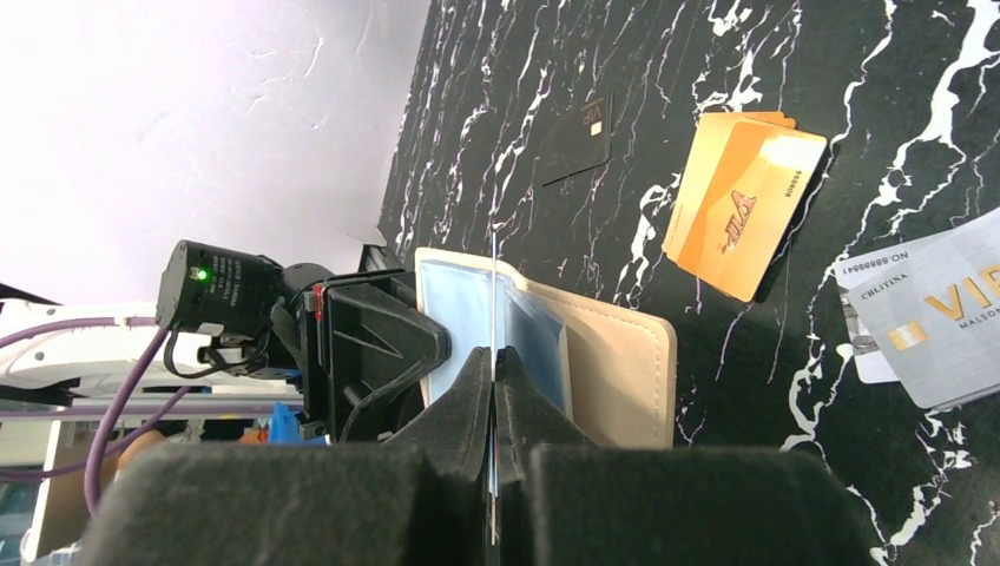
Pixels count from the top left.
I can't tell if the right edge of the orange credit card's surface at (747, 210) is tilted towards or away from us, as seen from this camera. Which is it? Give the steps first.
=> Normal (right, down, forward): (-0.86, -0.11, -0.51)
Result: Towards.
